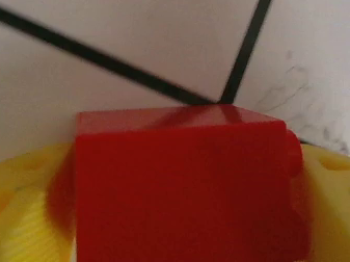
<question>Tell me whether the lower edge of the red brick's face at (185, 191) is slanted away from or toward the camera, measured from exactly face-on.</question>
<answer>Away from the camera</answer>
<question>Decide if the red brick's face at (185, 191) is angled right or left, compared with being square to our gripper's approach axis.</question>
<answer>Right</answer>
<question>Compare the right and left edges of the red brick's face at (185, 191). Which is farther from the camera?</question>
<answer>The right edge</answer>
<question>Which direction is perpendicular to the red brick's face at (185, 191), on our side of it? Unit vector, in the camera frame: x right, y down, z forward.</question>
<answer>[0.16, 0.15, -0.98]</answer>
